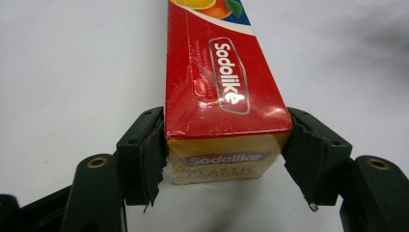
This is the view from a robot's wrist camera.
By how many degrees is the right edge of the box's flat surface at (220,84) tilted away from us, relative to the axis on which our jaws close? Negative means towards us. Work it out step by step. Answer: Normal (right, down, forward): (0.04, -0.55, -0.84)
Line between the fingertips: (1.00, 0.00, 0.00)
Result: 2
